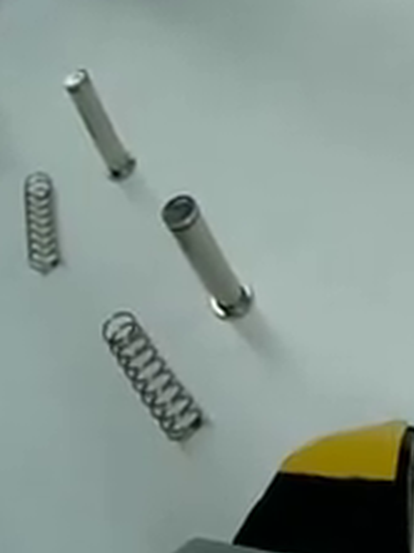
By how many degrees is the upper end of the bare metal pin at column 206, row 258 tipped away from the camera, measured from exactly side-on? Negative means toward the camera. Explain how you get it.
Ends: upper column 173, row 199; lower column 241, row 316
Axis, lower to upper (right, down, forward): [-0.32, -0.50, -0.80]
Result: -53
